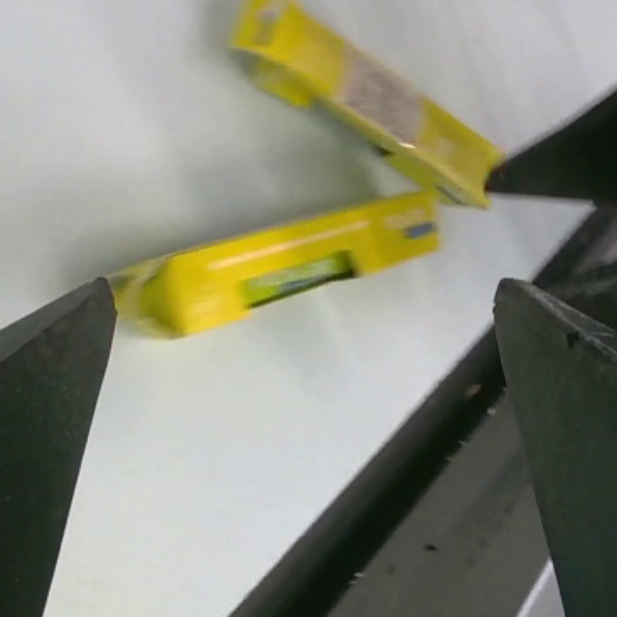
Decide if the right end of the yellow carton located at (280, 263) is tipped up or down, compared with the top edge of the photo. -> Up.
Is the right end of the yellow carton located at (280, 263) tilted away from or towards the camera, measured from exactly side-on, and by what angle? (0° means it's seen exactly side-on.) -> Away from the camera by 40 degrees.
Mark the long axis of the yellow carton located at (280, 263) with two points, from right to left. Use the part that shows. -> (437, 213) and (119, 314)
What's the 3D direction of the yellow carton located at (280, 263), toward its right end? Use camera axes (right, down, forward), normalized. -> (0.74, -0.28, 0.61)
